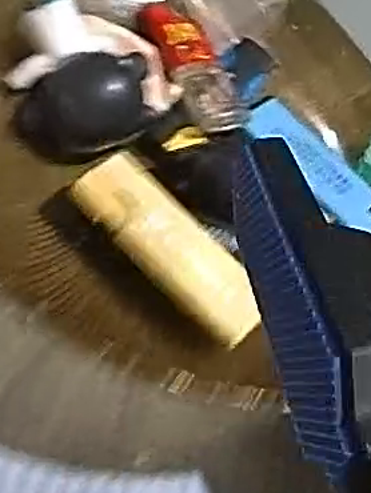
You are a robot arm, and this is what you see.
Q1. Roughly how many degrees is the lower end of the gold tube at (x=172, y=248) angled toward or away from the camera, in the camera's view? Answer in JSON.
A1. {"direction": "toward", "degrees": 1}

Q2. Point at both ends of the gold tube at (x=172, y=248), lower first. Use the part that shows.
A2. (x=255, y=330) and (x=90, y=165)

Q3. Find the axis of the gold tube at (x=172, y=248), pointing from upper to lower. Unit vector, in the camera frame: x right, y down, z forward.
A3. (0.70, 0.71, 0.00)

